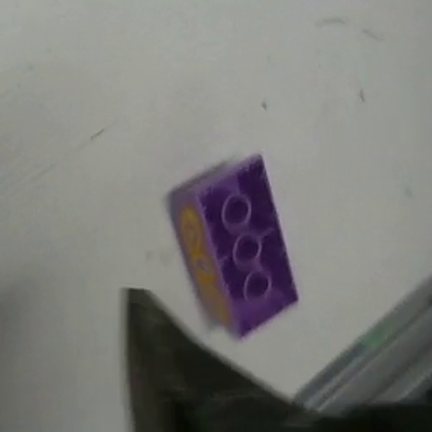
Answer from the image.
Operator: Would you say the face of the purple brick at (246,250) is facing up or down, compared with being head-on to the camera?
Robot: Down.
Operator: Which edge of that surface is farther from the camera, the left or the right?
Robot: The right edge.
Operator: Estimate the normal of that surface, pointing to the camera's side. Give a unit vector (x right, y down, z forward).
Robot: [0.55, 0.20, -0.81]
